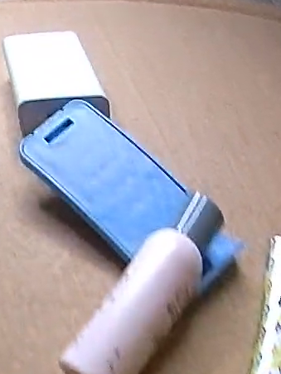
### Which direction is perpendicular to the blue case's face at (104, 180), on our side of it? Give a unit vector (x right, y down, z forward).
[0.18, -0.50, -0.85]

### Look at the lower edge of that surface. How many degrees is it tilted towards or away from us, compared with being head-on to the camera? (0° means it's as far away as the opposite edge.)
towards by 31°

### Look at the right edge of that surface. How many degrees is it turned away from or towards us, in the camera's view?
away by 7°

